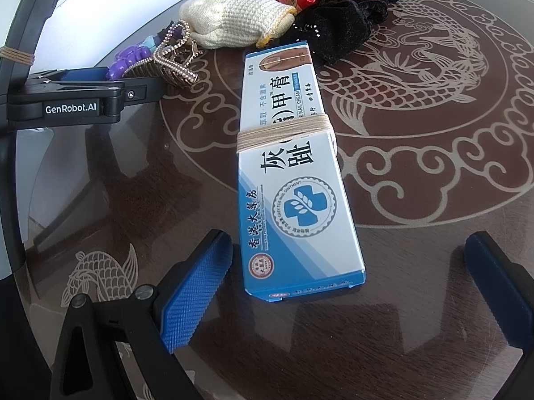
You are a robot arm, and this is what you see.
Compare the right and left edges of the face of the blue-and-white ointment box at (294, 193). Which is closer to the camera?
The right edge.

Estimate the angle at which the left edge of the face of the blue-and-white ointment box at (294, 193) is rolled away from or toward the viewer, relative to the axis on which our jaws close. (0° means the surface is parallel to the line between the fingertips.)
4° away from the viewer.

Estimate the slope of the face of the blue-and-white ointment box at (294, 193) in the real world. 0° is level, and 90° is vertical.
4°.

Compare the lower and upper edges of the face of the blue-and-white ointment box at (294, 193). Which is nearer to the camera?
The lower edge.

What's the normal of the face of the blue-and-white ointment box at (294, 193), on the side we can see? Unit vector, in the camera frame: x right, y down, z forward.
[-0.31, -0.45, -0.84]

